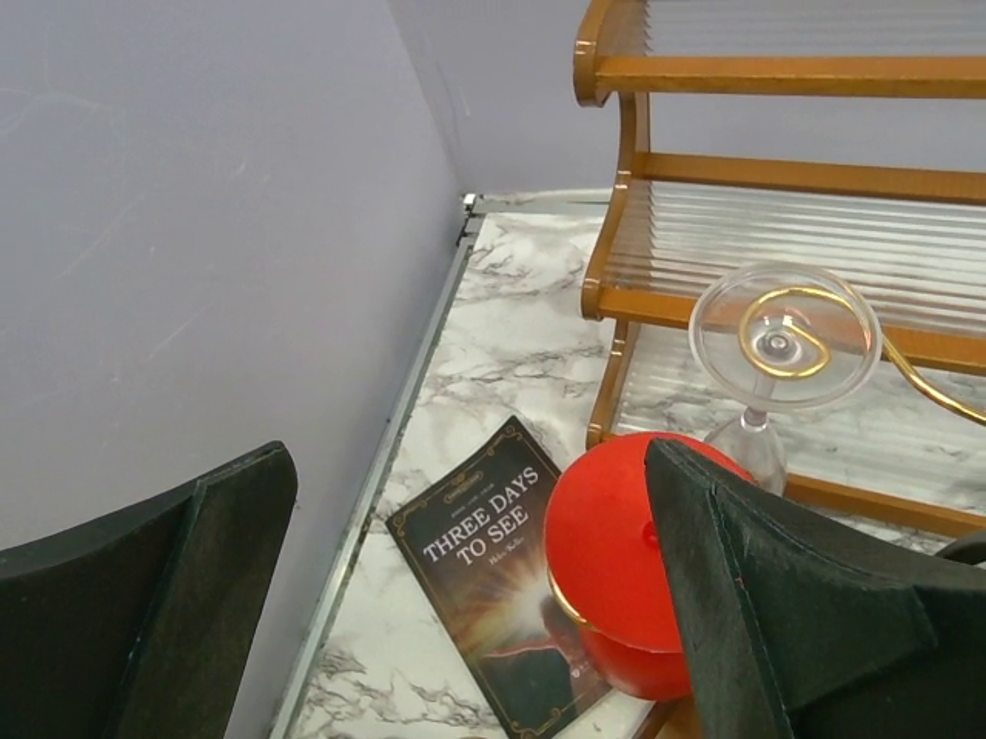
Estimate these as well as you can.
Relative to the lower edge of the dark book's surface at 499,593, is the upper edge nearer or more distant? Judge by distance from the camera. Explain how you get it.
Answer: Normal (right, down, forward): [-0.28, -0.49, -0.83]
Result: more distant
